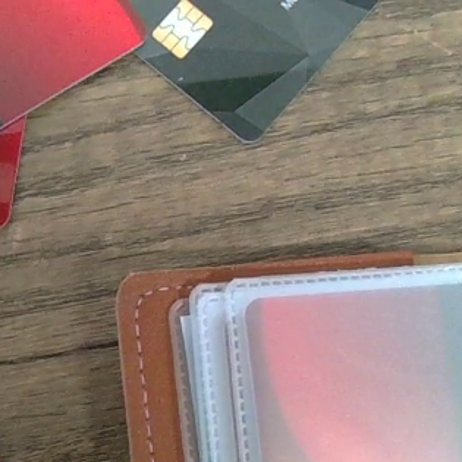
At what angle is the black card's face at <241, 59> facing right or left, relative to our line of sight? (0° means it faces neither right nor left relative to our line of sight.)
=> right by 13°
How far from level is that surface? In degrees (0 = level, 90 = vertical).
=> 1°
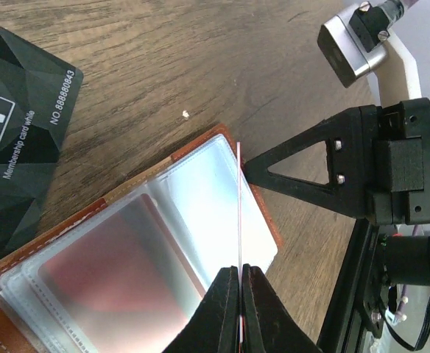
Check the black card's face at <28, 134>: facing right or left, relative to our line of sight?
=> right
